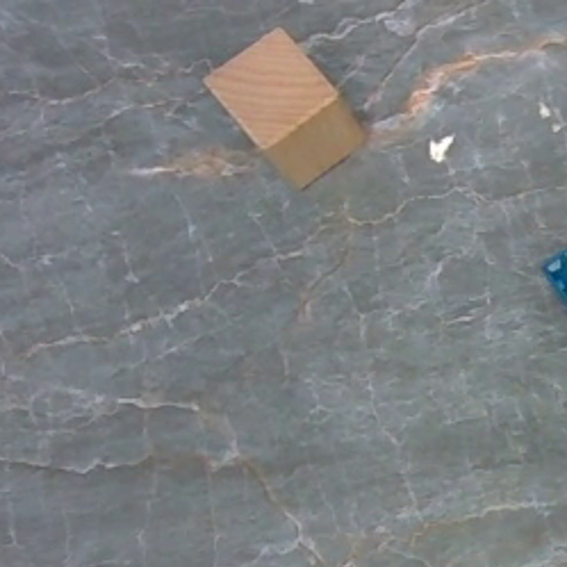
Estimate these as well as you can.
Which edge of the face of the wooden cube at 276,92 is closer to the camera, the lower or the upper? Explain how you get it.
Normal (right, down, forward): (-0.34, -0.32, -0.88)
Result: lower
